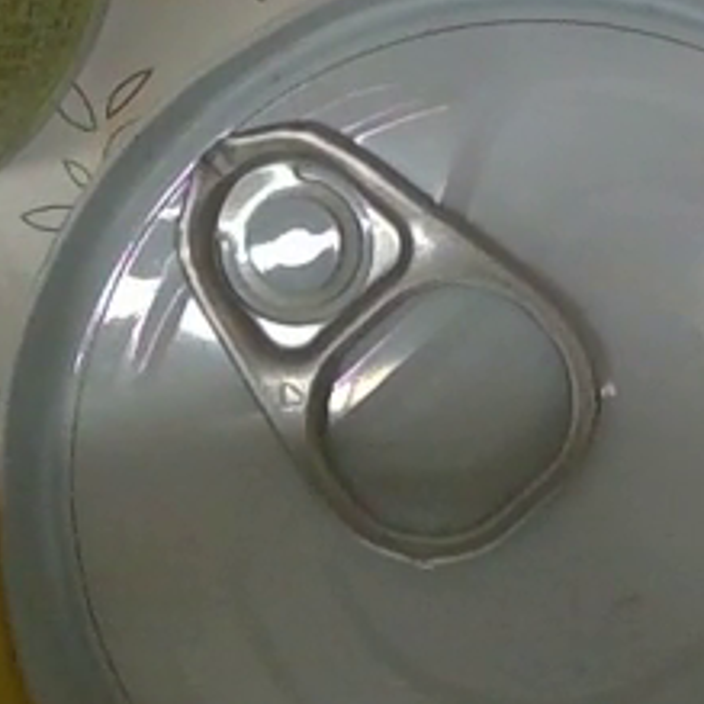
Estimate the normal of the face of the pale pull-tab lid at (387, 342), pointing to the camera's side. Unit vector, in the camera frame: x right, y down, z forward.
[-0.17, 0.19, -0.97]
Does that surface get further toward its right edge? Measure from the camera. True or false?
false
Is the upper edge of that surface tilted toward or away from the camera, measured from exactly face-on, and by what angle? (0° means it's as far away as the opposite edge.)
toward by 11 deg
